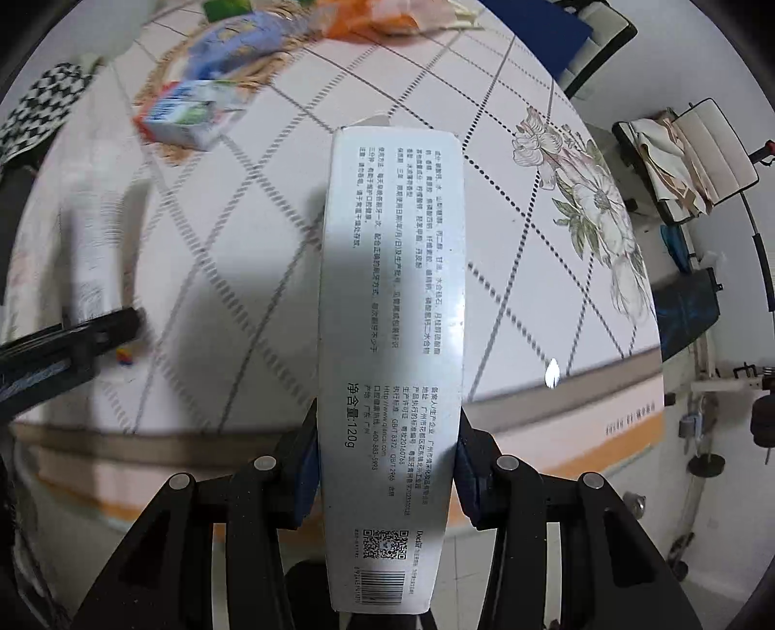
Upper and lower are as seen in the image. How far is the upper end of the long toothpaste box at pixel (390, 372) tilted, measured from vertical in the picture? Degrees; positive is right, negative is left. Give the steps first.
Ends: upper (393, 126); lower (384, 615)
Result: 1
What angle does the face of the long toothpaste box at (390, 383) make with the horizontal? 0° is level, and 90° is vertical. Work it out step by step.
Normal (right, down, forward): [0.02, -0.03, -1.00]
Up: [0.08, -0.19, -0.98]
Result: 10 deg
